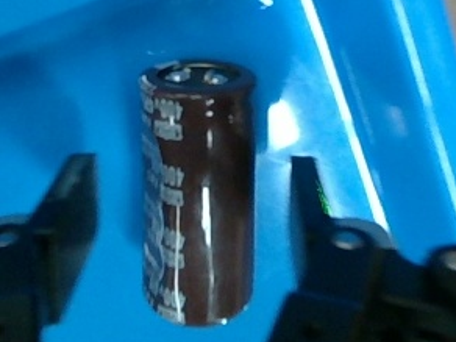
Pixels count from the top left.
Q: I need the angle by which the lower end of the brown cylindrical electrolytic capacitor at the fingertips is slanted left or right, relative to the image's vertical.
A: 1° left
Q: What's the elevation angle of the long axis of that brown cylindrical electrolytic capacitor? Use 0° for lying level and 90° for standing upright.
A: 5°
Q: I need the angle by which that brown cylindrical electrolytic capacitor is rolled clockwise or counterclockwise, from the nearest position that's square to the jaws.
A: 2° clockwise
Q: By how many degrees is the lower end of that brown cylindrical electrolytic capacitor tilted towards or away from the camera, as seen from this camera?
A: 23° away from the camera
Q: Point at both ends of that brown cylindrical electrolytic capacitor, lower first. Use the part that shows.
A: (x=199, y=327) and (x=202, y=61)
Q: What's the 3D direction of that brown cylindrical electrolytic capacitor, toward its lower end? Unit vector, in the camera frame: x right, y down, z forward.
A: x=-0.02, y=0.94, z=0.35
